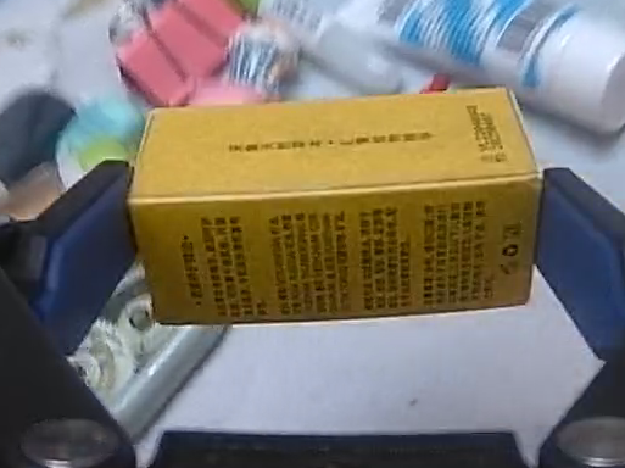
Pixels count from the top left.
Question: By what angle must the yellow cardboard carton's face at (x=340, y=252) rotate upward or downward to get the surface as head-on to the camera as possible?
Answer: turn it up by 35°

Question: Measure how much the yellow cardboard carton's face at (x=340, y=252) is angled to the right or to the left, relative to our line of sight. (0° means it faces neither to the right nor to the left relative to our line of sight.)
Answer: right by 2°

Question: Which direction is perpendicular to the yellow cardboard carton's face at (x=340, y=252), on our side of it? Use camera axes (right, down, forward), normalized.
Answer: [0.00, 0.55, -0.83]

